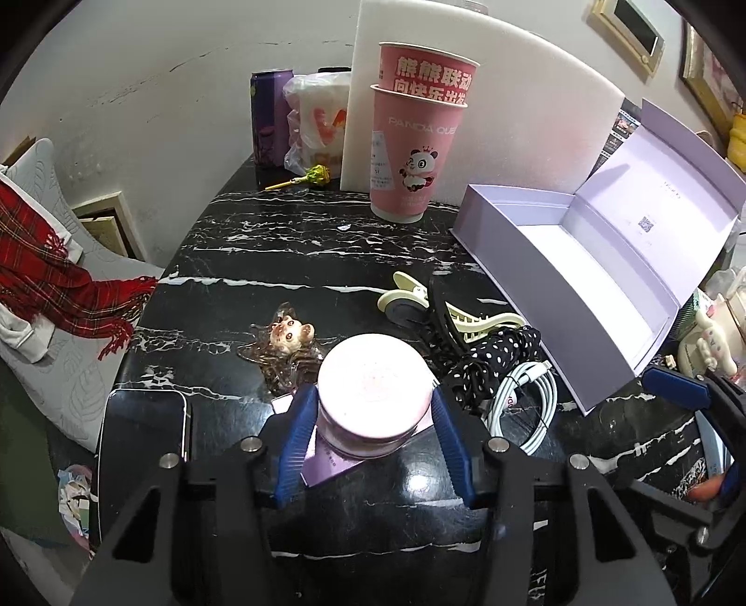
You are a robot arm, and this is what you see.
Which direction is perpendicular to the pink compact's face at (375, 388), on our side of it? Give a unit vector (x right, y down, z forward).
(0.09, -0.70, -0.71)
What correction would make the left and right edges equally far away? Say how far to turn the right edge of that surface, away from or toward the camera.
Turn it toward the camera by 6 deg.
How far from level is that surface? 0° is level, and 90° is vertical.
5 deg.
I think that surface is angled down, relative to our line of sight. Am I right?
No.
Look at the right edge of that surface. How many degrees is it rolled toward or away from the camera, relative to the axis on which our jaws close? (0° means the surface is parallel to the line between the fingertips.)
Away from the camera by 4 deg.
